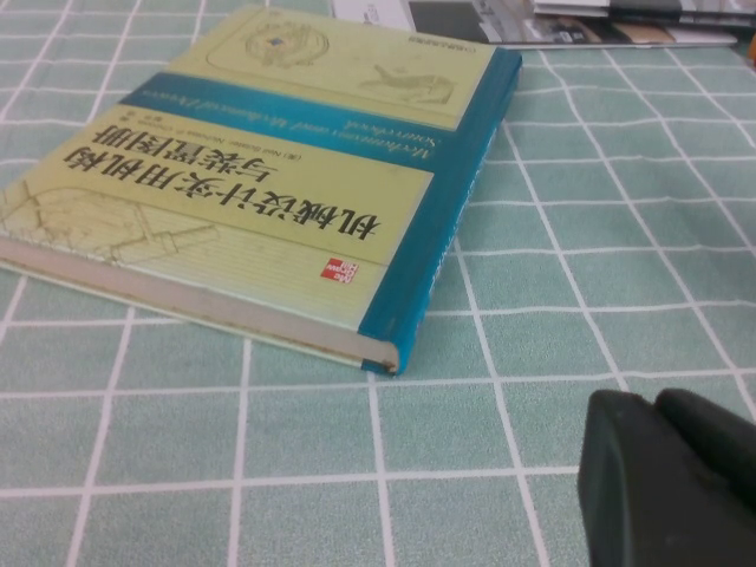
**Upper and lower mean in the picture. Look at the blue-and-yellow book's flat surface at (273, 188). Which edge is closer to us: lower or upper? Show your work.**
Normal (right, down, forward): [0.05, -0.74, -0.67]
Result: The lower edge

